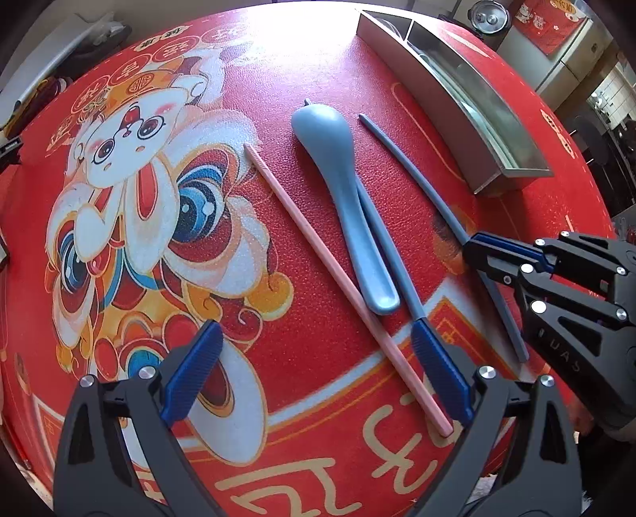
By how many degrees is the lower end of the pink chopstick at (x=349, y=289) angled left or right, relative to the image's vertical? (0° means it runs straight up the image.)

Right by 35 degrees.

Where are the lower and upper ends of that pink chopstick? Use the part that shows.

(x=449, y=435) and (x=245, y=143)

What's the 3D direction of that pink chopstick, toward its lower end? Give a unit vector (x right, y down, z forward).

[0.56, 0.81, -0.16]

